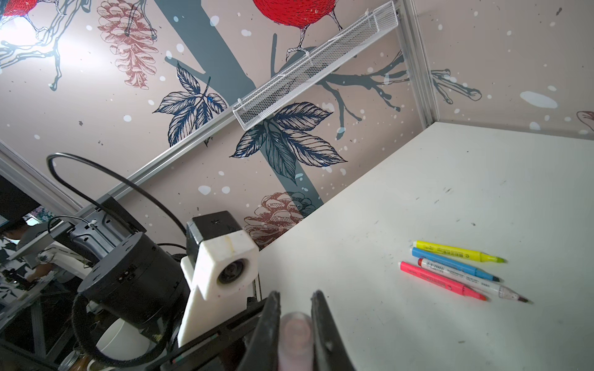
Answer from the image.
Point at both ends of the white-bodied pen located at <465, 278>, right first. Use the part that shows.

<528, 301> and <417, 261>

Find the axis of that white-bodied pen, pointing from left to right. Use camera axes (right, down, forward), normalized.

[0.62, 0.10, -0.78]

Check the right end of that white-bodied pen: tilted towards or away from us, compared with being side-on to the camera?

Towards.

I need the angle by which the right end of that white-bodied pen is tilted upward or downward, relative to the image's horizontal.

20 degrees down.

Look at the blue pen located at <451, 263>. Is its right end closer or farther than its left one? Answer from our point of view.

Closer.

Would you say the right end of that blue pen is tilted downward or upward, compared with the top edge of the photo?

Down.

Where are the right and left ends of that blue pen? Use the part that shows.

<500, 280> and <411, 249>

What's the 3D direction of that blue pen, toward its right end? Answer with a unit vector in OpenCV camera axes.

[0.59, 0.11, -0.80]

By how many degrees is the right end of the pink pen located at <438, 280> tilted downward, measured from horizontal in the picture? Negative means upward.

22

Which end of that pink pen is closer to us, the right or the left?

Right.

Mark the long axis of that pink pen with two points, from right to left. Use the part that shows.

<486, 299> and <399, 264>

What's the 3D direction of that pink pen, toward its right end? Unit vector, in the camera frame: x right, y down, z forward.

[0.60, 0.09, -0.79]

